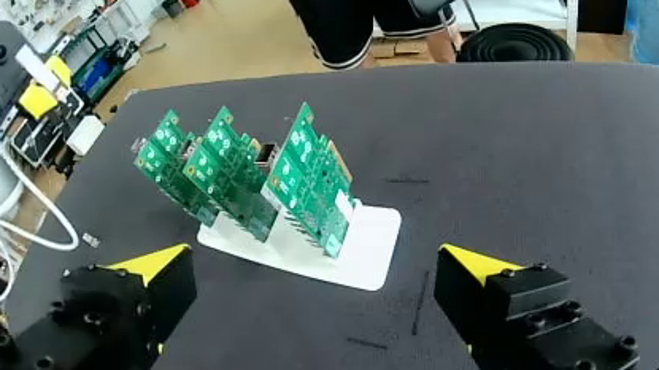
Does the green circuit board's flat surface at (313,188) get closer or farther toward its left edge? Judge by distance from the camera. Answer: Closer.
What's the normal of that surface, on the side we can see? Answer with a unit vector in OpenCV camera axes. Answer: (0.88, 0.08, -0.47)
